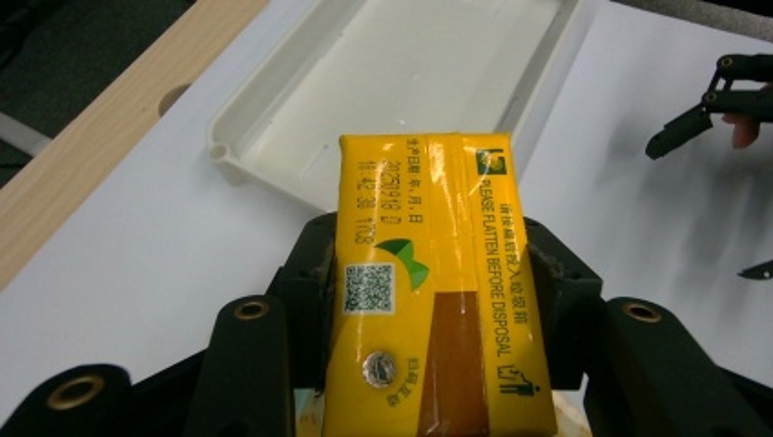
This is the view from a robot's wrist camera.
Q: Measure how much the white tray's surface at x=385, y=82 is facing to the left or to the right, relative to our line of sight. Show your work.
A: Normal (right, down, forward): x=-0.05, y=-0.38, z=-0.92
Result: left by 4 deg
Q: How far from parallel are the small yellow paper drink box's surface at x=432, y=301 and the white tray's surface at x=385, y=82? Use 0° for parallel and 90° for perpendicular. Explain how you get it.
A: Normal (right, down, forward): x=0.01, y=-0.42, z=-0.91
Other normal: x=-0.05, y=-0.38, z=-0.92
Result: 4 deg
